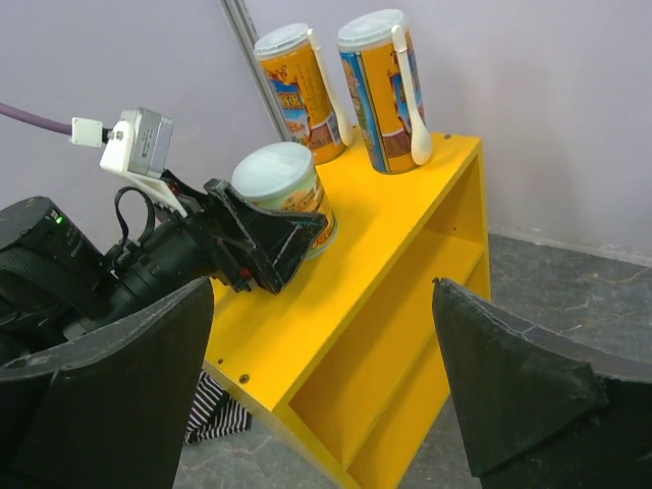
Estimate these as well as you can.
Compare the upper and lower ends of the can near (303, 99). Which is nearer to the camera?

the upper end

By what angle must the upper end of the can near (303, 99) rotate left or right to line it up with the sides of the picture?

turn it 21° right

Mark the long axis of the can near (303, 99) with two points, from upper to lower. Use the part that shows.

(276, 29) and (327, 161)

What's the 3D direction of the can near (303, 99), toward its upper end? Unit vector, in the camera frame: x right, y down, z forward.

[-0.32, -0.69, -0.65]

